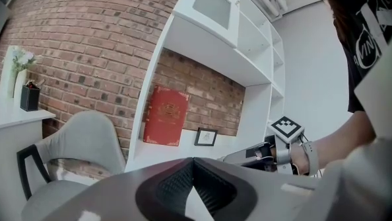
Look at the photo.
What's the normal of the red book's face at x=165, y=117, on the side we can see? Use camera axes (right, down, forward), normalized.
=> [0.44, 0.05, -0.90]
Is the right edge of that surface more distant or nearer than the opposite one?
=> more distant
